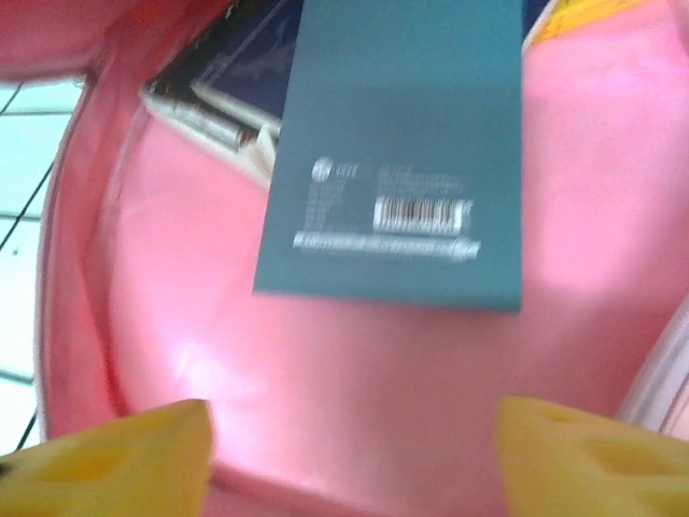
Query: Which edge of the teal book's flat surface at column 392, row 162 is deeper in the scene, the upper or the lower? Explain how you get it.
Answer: Normal (right, down, forward): [-0.19, -0.30, -0.93]
Result: The upper edge.
